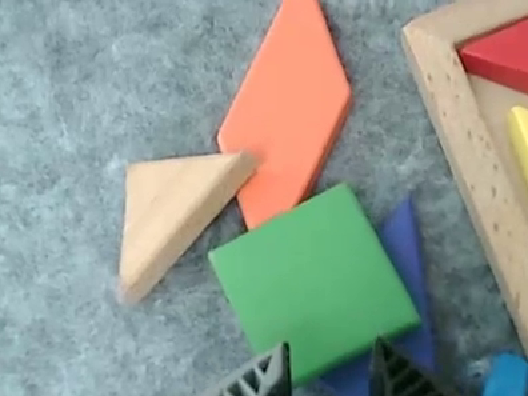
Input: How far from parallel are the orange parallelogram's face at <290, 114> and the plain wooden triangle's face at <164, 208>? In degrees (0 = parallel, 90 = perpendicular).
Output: 15 degrees
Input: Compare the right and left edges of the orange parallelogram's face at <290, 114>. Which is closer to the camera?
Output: right
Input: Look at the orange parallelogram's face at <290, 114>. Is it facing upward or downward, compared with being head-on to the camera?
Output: up
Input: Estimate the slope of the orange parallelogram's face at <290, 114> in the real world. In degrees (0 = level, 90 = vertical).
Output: 2 degrees
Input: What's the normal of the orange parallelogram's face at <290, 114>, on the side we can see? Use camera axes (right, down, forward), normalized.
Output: [-0.21, -0.41, -0.89]
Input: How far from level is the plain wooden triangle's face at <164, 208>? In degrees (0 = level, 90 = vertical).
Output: 17 degrees
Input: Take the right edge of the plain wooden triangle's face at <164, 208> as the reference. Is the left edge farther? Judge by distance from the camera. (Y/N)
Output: Y
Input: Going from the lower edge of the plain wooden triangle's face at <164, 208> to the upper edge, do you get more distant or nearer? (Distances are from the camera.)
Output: more distant
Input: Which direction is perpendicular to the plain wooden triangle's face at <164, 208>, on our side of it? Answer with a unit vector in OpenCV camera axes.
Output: [-0.46, -0.41, -0.79]
